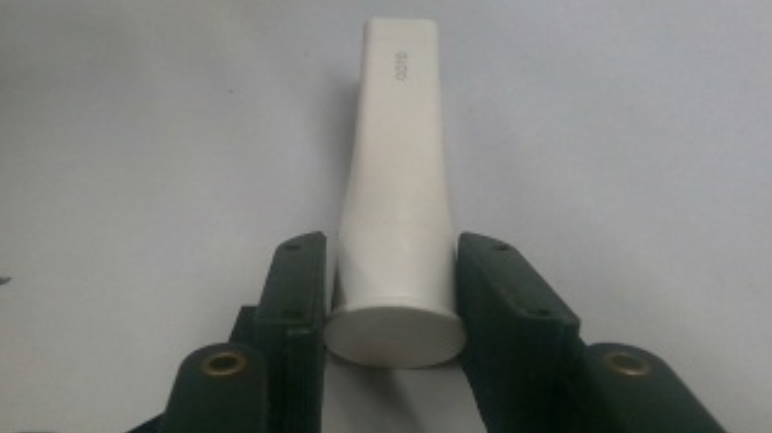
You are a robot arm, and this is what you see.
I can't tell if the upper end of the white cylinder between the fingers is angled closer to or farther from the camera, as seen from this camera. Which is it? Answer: Farther from the camera.
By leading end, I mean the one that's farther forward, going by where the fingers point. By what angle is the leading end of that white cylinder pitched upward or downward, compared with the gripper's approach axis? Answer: Upward by 38 deg.
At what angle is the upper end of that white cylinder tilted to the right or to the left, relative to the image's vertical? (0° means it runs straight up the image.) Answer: To the right by 1 deg.
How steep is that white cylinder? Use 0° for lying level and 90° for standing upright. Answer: 2 deg.
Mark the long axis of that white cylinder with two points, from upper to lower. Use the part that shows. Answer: (400,20) and (396,367)
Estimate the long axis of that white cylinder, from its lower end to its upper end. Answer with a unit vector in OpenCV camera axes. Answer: [0.02, -0.79, 0.61]
